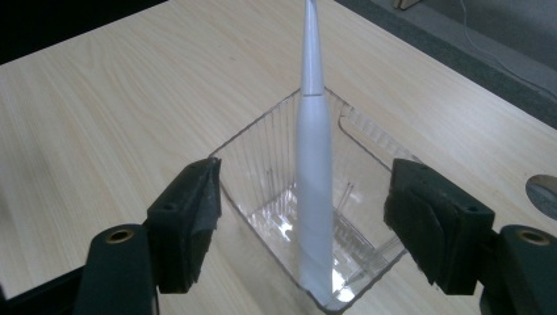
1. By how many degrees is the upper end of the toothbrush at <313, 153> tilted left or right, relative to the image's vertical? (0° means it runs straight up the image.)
Left by 1 deg
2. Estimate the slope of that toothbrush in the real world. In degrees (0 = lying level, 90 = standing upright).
39 deg
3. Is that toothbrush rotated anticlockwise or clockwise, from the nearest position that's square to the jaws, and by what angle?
Anticlockwise by 2 deg
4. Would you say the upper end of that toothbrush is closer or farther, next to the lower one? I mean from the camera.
Closer
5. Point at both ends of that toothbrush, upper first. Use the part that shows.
<311, 0> and <315, 304>
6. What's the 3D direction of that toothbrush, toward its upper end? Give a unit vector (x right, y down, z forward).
x=-0.03, y=-0.99, z=-0.12
